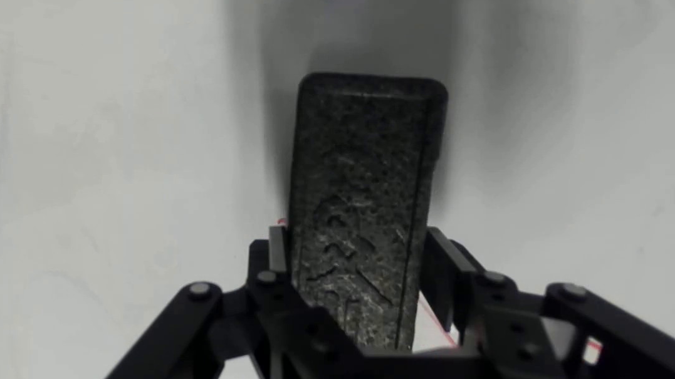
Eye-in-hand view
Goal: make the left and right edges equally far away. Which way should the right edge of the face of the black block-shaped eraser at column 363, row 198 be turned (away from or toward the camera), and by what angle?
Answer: Turn it 6° toward the camera
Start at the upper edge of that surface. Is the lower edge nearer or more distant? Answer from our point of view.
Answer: More distant
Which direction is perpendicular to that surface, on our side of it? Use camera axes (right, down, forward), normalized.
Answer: x=0.05, y=0.13, z=-0.99
